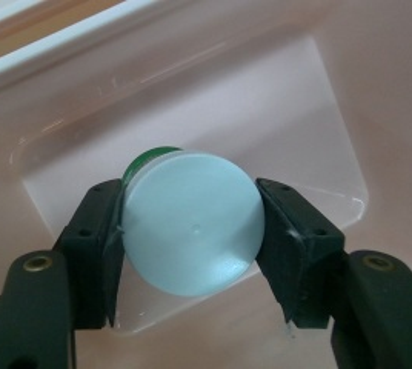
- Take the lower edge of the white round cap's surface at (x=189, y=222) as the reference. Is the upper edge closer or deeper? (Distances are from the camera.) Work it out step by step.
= Normal (right, down, forward): [0.22, 0.08, -0.97]
Result: closer
